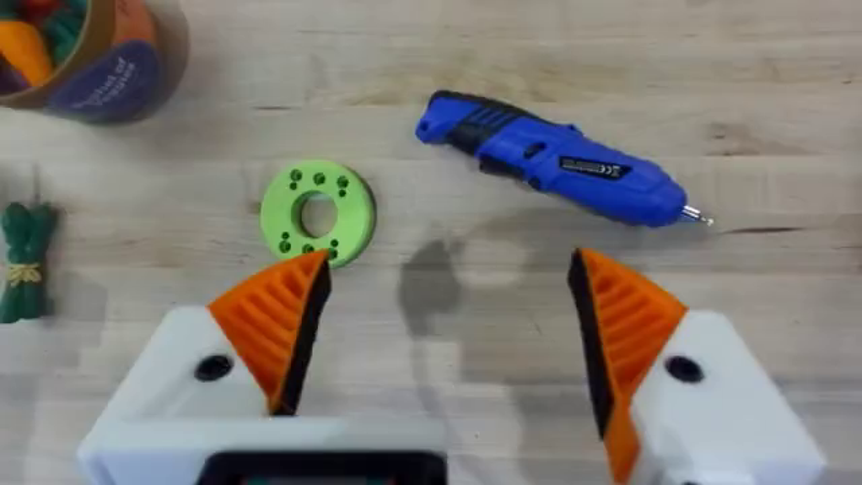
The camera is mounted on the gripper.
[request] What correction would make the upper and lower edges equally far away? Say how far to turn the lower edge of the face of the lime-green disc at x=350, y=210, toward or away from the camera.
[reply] Turn it 6° away from the camera
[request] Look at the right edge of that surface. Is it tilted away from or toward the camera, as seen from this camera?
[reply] Toward
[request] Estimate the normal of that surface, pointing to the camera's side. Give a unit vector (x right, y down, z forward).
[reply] (-0.09, -0.03, -1.00)
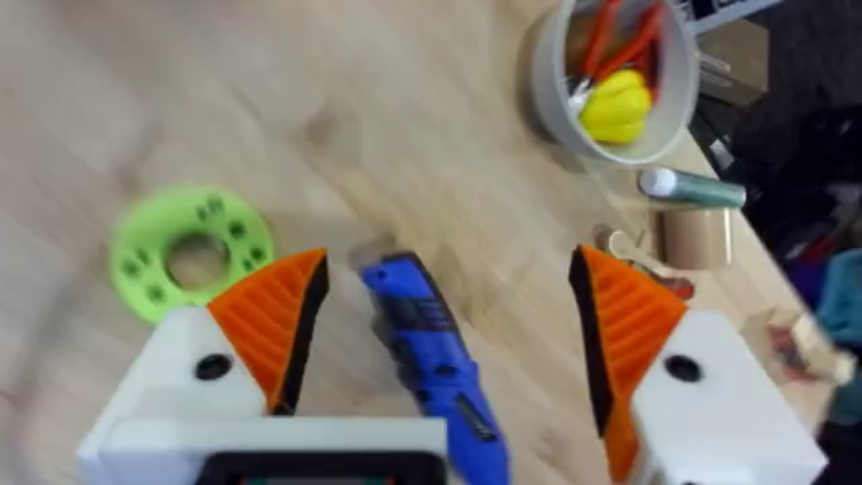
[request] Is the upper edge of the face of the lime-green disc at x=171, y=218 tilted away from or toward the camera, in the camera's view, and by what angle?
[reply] 1° toward
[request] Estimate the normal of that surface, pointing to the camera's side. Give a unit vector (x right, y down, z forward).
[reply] (0.43, 0.06, -0.90)
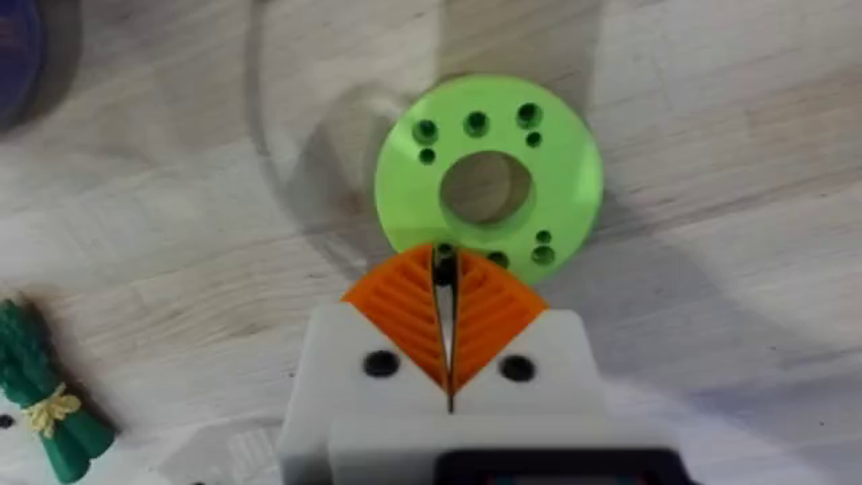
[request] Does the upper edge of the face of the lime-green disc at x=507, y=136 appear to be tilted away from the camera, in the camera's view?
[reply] No
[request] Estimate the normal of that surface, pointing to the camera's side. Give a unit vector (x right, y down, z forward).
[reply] (-0.06, 0.41, -0.91)
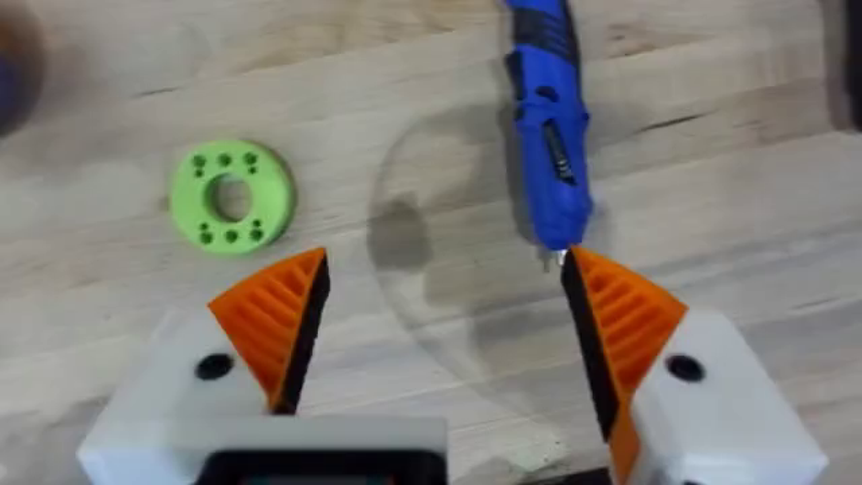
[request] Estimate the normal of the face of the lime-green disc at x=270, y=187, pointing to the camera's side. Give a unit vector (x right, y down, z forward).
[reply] (0.01, 0.12, -0.99)
